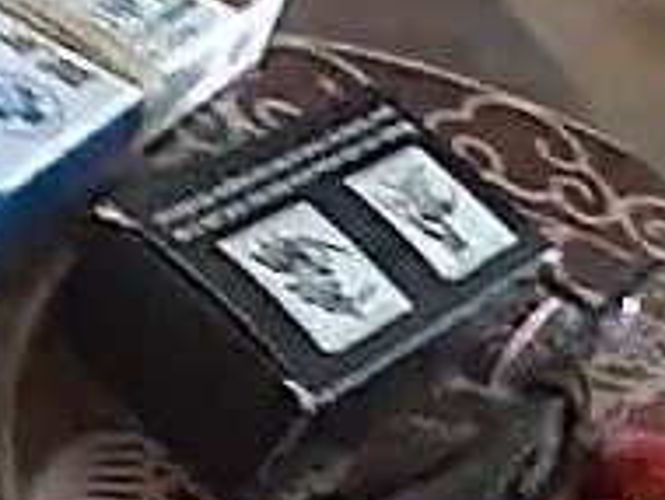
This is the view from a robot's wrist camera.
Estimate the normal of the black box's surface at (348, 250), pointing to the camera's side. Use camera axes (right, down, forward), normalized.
[0.46, -0.71, -0.54]
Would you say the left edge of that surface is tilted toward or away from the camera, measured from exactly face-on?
Toward.
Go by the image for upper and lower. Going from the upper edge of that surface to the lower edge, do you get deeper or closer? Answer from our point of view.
Closer.
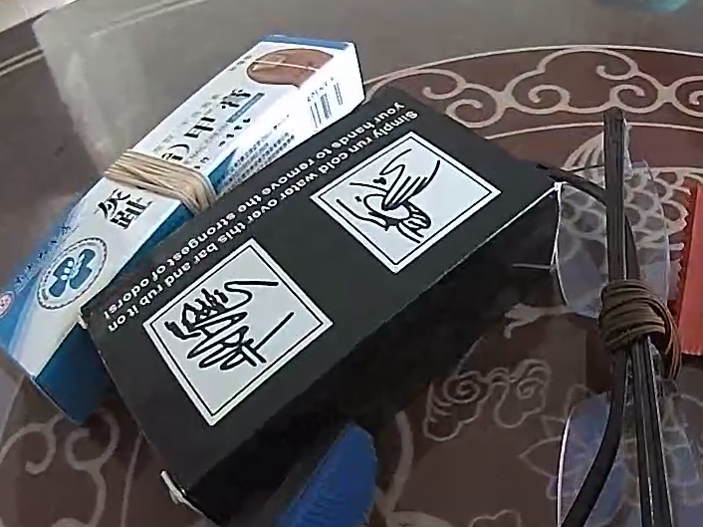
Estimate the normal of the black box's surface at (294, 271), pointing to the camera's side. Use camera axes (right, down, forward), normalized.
[-0.18, -0.62, -0.76]
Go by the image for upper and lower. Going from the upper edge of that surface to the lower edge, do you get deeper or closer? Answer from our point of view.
Closer.
